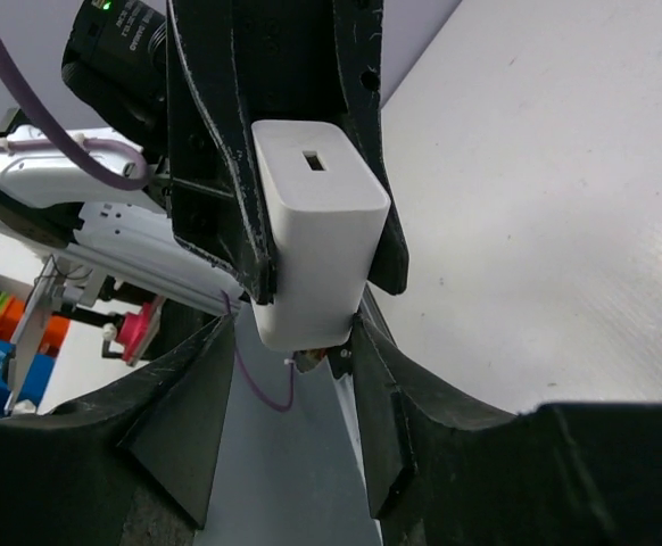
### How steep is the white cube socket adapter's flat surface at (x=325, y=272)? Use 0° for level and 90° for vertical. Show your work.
Normal (right, down, forward): [0.25, 0.64, -0.73]
Up: [-0.78, -0.39, -0.50]
Result: 85°

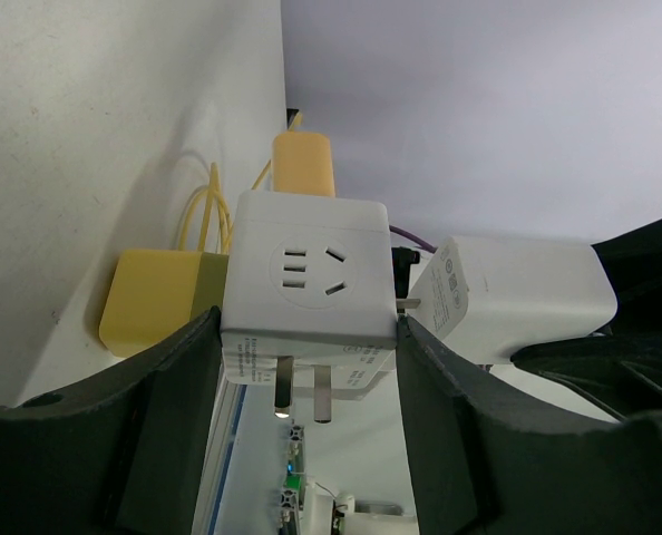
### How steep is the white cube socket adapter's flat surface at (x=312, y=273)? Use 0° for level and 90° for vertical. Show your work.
Normal (right, down, forward): [0.14, -0.53, -0.84]
Up: [1.00, 0.06, -0.04]
Result: 81°

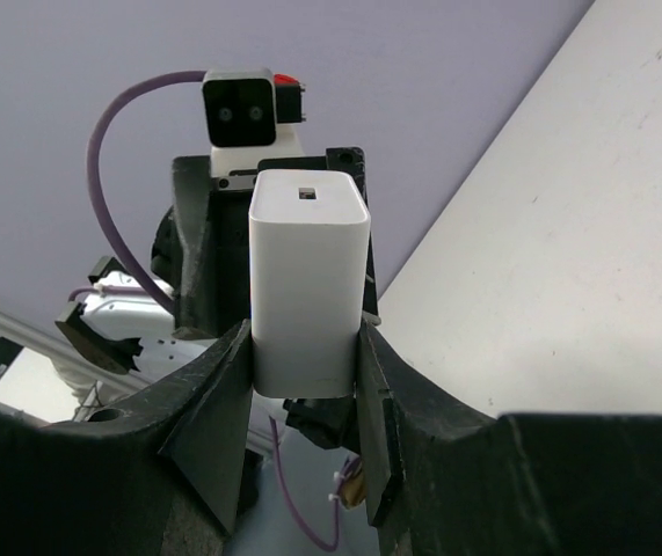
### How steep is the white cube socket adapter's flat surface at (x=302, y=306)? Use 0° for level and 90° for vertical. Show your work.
Normal (right, down, forward): [0.05, 0.44, -0.90]
Up: [-0.81, -0.50, -0.29]
Result: 90°

